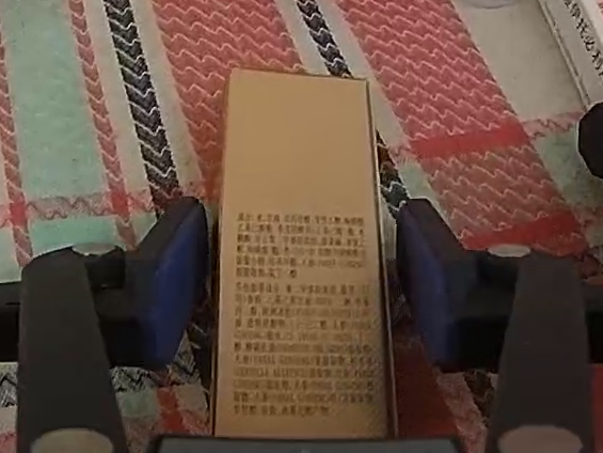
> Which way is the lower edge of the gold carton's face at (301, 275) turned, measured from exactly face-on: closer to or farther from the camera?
closer
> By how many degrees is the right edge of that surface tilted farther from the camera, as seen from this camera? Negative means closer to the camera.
7
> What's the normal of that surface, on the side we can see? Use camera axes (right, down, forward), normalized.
[0.11, -0.42, -0.90]
